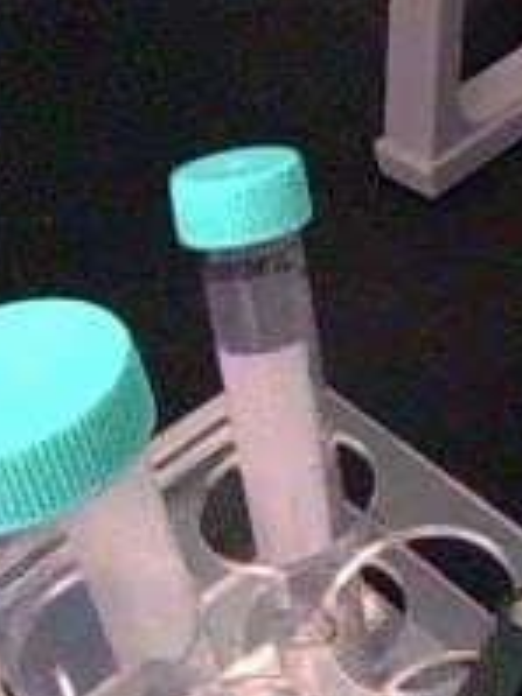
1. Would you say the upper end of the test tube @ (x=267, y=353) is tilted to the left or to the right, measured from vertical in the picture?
left
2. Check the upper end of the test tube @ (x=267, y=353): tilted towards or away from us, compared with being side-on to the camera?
towards
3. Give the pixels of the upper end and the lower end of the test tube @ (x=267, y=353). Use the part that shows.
(x=233, y=149) and (x=303, y=564)
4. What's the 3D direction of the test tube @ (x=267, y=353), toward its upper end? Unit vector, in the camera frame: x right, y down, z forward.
(-0.17, -0.91, -0.38)
